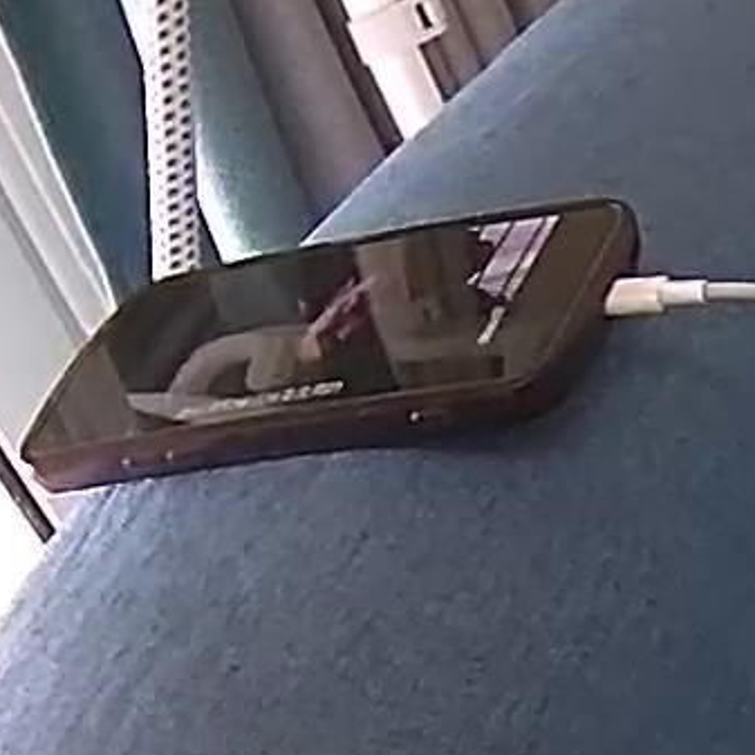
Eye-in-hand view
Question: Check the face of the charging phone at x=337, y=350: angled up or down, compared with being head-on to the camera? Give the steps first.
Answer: Normal (right, down, forward): [-0.36, -0.78, -0.51]
Result: Up

